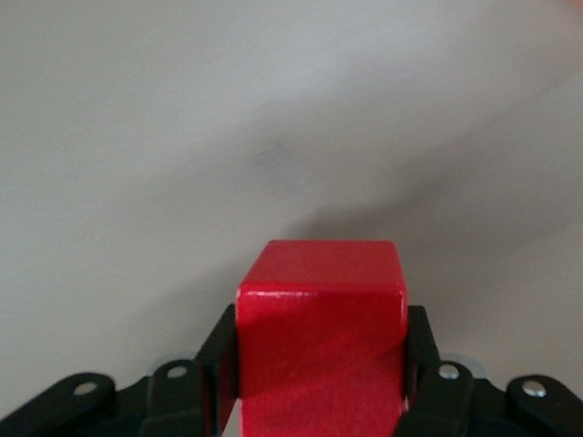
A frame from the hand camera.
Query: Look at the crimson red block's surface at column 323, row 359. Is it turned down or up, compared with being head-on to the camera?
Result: Down.
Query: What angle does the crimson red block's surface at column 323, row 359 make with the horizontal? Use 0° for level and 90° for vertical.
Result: 3 degrees.
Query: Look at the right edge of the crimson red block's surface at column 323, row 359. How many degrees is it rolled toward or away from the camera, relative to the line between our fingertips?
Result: 1 degree toward.
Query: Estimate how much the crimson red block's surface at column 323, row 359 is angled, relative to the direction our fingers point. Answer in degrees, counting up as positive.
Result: -1
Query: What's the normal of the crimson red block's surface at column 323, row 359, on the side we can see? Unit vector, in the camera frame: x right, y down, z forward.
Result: x=-0.15, y=0.24, z=-0.96
